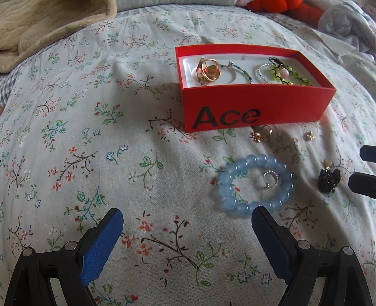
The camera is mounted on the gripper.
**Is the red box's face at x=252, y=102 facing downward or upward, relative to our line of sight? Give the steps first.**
Normal (right, down, forward): (0.10, 0.83, -0.54)
Result: Downward.

